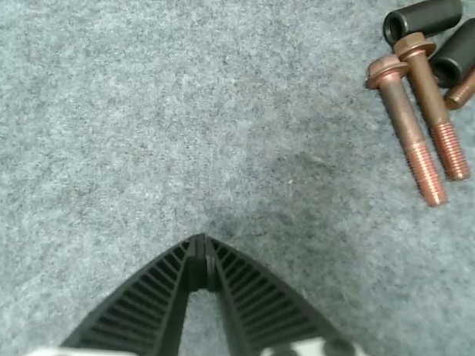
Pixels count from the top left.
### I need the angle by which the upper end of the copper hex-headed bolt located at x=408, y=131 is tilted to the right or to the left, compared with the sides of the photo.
20 degrees to the left.

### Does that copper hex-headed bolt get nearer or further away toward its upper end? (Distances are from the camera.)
Further away.

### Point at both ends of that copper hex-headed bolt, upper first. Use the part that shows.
x=381, y=57 and x=436, y=205

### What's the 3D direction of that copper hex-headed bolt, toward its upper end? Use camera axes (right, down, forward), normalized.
[-0.24, -0.95, 0.22]

